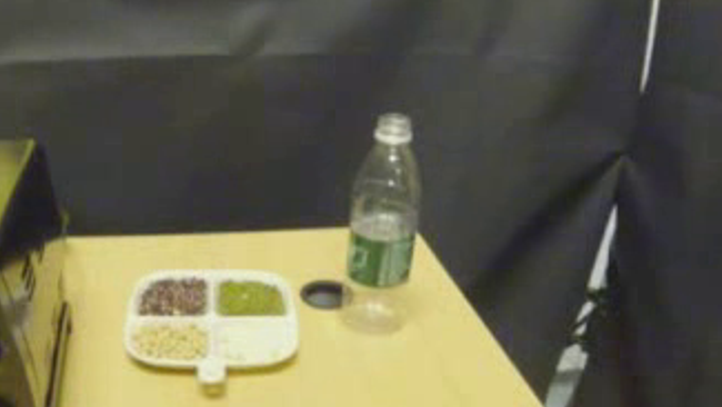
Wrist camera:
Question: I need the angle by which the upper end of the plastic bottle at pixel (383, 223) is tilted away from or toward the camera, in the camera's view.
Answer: Toward by 15°

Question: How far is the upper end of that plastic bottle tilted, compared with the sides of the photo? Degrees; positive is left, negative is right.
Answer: -6

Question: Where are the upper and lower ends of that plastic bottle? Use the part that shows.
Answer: (393, 114) and (371, 332)

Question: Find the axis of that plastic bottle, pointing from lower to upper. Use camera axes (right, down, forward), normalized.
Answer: (0.08, -0.97, -0.23)

